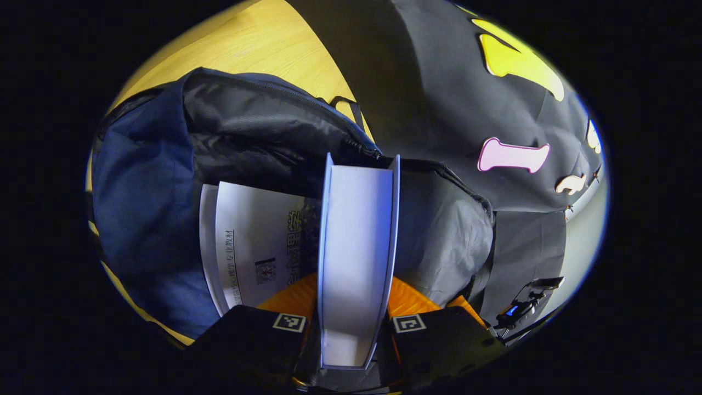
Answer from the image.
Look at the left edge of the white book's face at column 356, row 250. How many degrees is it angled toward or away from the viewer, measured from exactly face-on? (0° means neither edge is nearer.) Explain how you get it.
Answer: Normal (right, down, forward): [0.00, -0.11, -0.99]
Result: 2 degrees toward the viewer
